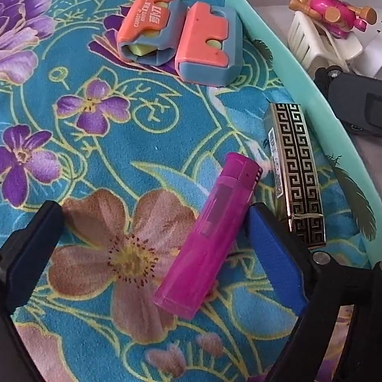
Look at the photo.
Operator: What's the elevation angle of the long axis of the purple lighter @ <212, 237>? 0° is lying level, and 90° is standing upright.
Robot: 4°
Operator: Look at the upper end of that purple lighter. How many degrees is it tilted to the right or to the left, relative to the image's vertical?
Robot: 27° right
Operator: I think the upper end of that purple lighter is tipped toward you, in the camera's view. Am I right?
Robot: nope
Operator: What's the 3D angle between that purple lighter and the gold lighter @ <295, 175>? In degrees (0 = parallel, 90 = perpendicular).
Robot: 26°
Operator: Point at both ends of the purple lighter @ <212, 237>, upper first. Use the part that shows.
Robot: <248, 158> and <170, 312>
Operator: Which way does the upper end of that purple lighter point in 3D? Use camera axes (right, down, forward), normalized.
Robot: x=0.44, y=-0.86, z=0.25
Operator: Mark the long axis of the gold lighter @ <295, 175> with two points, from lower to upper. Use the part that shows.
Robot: <303, 250> and <280, 101>
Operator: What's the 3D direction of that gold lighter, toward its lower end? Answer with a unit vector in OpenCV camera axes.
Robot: x=0.00, y=0.95, z=-0.31
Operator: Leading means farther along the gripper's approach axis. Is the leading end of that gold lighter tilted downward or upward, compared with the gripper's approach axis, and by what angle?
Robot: 44° up
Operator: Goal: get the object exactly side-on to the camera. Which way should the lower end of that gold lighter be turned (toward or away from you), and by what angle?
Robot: turn it 21° away from me
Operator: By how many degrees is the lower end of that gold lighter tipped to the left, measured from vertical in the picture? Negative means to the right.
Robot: -9
